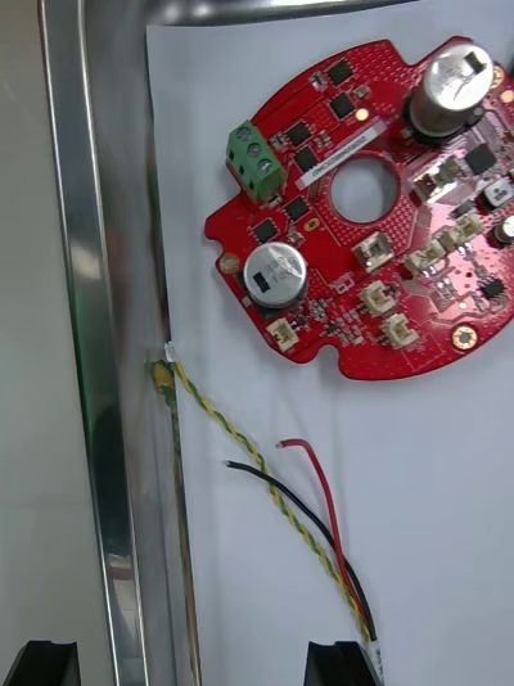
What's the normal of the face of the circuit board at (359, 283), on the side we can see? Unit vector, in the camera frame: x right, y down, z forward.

(-0.04, -0.05, -1.00)

